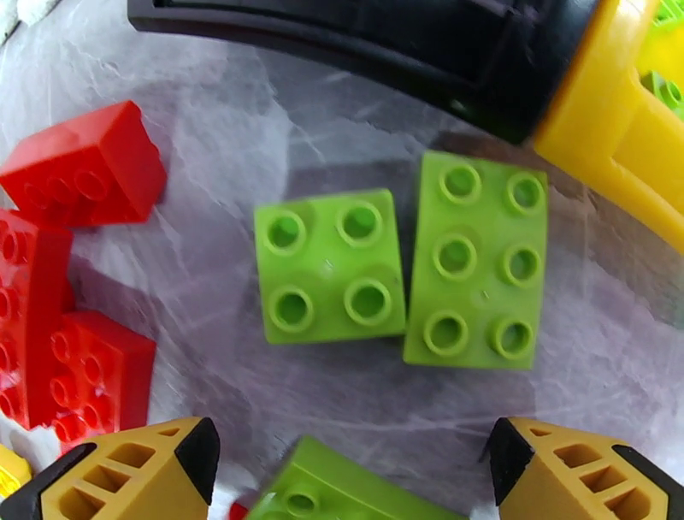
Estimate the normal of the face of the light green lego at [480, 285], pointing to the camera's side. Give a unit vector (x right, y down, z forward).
[-0.10, -0.03, -0.99]

